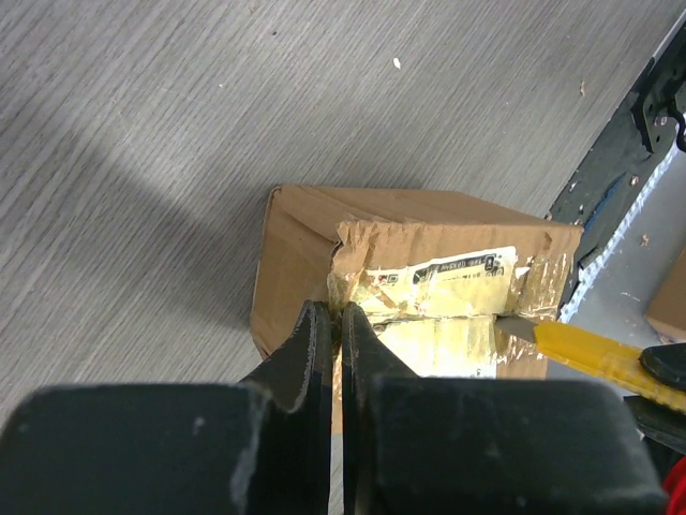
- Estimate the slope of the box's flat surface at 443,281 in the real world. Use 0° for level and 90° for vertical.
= 7 degrees
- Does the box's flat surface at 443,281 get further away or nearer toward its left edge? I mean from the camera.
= Nearer
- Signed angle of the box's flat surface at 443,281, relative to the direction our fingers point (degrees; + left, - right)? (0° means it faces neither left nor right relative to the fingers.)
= -29
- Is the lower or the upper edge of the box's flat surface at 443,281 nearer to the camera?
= Upper
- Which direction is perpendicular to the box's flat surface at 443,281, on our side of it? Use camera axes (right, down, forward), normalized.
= [0.43, 0.29, -0.86]
